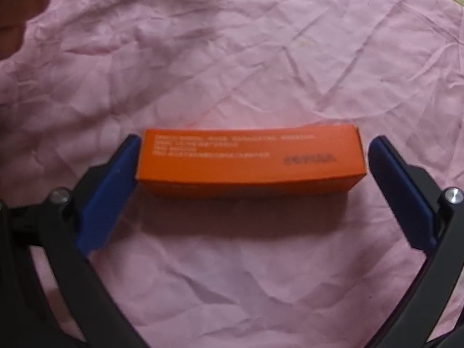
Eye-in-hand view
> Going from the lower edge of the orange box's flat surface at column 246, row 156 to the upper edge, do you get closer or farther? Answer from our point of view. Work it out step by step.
Normal (right, down, forward): (-0.06, -0.31, -0.95)
Result: farther
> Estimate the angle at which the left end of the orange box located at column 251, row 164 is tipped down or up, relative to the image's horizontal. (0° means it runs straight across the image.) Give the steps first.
Ends: left column 137, row 158; right column 365, row 159
Result: 0°
